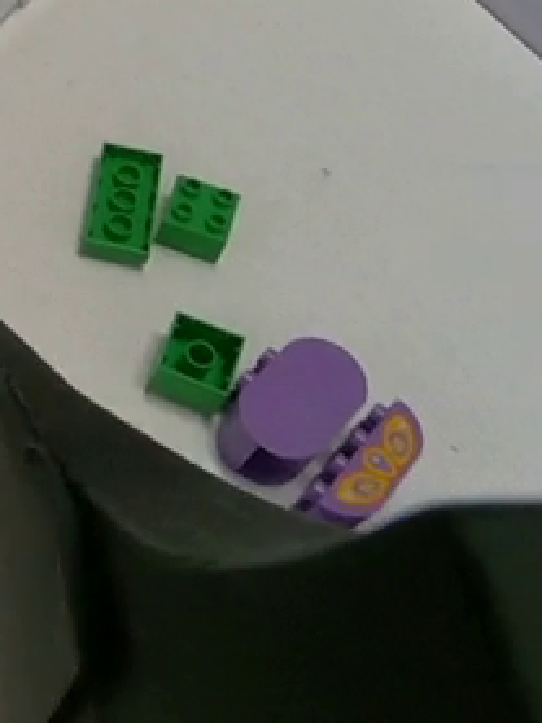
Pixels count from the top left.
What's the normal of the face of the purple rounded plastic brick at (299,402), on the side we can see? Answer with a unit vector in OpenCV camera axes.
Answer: x=0.29, y=-0.46, z=-0.84
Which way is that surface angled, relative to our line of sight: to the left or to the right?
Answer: right
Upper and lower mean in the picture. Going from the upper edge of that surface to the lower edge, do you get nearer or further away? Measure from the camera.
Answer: nearer
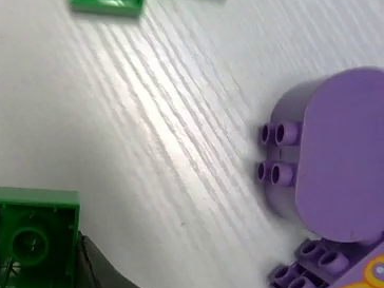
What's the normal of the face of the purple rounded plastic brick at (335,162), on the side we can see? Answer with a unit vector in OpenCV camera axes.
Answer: x=0.18, y=0.01, z=-0.98
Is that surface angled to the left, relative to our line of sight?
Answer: no
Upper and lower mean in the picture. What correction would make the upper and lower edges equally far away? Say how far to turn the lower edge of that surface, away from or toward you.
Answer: turn it 4° toward me
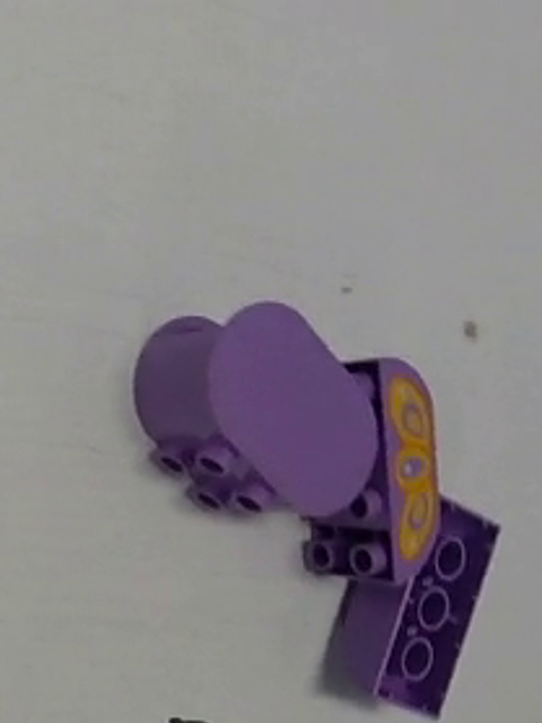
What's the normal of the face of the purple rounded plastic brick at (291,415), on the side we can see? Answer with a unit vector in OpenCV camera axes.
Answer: x=0.66, y=-0.05, z=-0.75
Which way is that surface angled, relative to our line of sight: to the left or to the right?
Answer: right
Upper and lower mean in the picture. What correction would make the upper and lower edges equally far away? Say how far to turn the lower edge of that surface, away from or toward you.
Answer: 0°
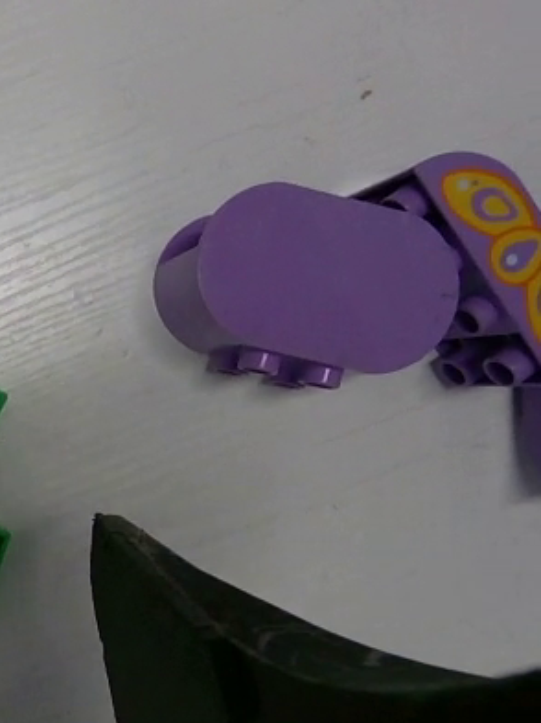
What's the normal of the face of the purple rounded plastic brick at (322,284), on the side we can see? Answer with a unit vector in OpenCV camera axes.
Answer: x=0.42, y=-0.02, z=-0.91
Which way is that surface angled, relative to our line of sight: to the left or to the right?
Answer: right
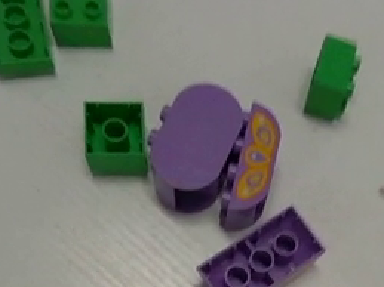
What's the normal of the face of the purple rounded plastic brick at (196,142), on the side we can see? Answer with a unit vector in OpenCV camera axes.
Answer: x=-0.01, y=-0.47, z=-0.88
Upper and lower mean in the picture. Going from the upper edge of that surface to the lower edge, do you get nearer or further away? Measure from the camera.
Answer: nearer
